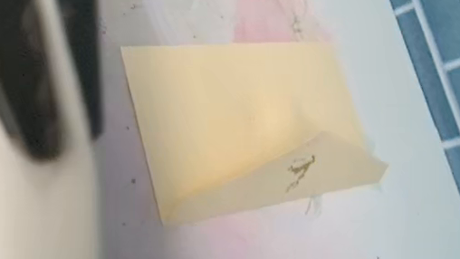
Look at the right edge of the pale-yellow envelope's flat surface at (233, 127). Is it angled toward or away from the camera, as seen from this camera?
away
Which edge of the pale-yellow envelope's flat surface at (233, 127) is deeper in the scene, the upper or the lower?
upper
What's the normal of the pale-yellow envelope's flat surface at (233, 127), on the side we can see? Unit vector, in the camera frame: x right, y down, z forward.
(0.69, -0.27, -0.67)
